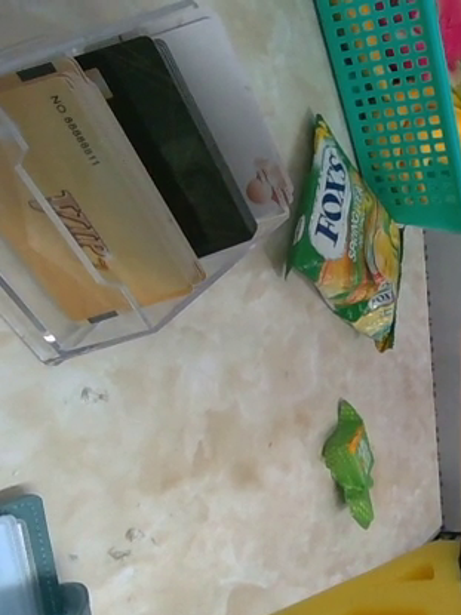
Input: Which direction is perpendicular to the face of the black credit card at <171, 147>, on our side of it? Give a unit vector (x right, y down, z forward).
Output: (-0.04, 0.49, -0.87)
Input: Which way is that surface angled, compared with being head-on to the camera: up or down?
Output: Down
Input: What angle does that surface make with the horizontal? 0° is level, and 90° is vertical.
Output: 62 degrees
